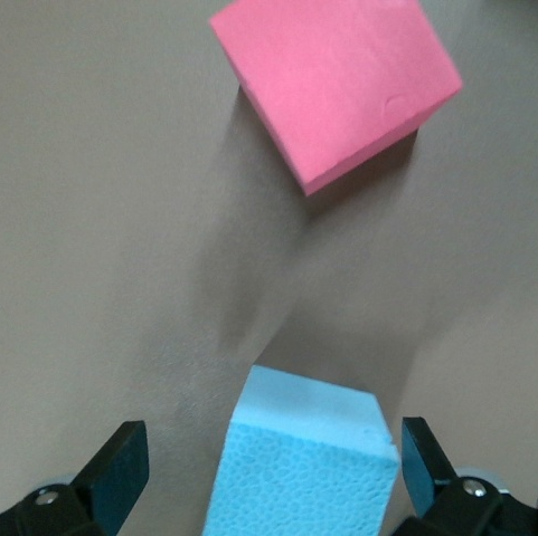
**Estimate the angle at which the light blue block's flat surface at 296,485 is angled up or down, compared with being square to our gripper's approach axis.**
0 degrees

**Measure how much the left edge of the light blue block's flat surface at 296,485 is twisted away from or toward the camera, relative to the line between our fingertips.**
away from the camera by 2 degrees

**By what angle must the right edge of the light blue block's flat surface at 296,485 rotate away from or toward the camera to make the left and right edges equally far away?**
turn it away from the camera by 2 degrees

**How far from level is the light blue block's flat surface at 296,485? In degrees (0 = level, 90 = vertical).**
1 degree

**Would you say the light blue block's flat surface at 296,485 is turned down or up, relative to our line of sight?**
down

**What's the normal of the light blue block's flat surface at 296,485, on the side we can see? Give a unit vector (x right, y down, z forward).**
x=-0.10, y=0.12, z=-0.99

